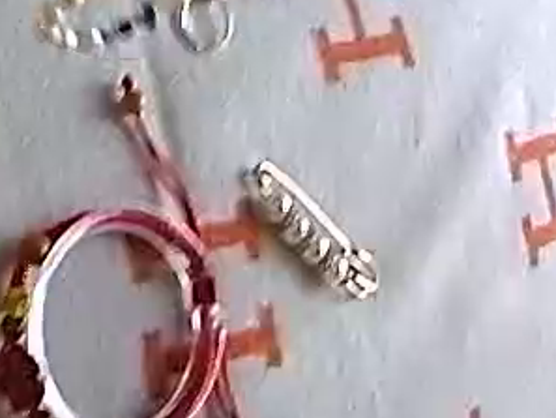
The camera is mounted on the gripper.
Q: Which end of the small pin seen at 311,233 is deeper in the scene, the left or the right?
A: the right end
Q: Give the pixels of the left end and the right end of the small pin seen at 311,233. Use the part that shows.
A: 246,171 and 373,297
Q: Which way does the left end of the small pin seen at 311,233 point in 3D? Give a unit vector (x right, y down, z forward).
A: [-0.68, -0.60, -0.42]
